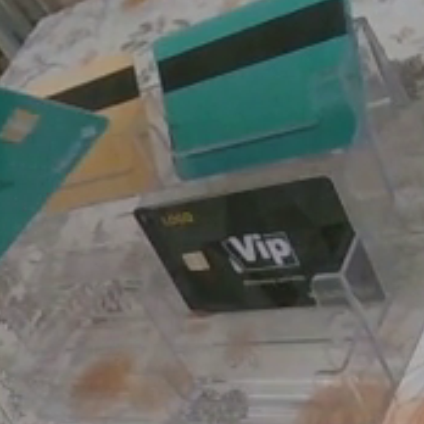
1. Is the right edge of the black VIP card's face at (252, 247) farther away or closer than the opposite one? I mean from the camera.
Closer.
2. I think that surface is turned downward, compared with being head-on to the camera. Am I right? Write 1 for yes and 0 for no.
1
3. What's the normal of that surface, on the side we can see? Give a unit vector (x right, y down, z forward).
(-0.48, 0.59, -0.65)
